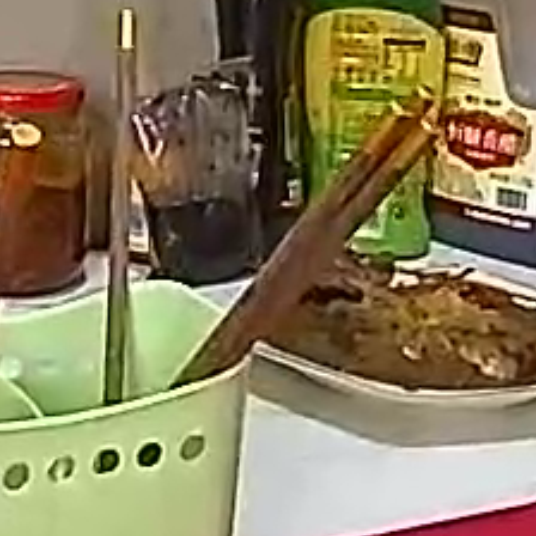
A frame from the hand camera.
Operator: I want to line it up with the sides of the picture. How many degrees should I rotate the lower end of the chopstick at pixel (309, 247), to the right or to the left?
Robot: turn it right by 40°
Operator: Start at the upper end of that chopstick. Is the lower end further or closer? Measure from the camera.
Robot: further
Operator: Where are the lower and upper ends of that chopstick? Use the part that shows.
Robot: (183, 395) and (432, 97)
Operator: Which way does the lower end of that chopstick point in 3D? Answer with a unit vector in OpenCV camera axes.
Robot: [-0.59, 0.70, 0.40]
